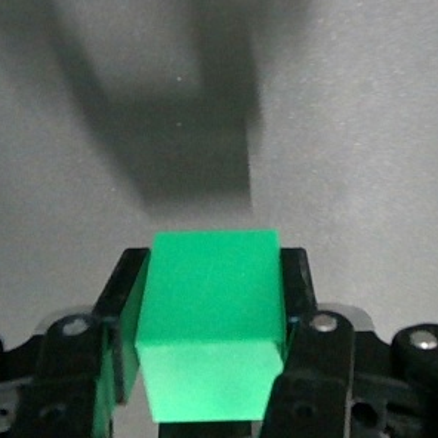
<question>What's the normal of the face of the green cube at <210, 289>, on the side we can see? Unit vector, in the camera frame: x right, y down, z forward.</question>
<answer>(-0.04, -0.70, -0.71)</answer>
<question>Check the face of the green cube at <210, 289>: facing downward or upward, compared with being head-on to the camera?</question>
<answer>up</answer>
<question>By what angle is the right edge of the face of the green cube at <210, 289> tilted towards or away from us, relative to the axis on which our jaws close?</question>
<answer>1 deg away</answer>
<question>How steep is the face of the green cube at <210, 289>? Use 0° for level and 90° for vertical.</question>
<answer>89 deg</answer>
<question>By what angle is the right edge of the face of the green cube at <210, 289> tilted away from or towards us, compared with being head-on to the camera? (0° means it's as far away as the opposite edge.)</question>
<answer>4 deg towards</answer>
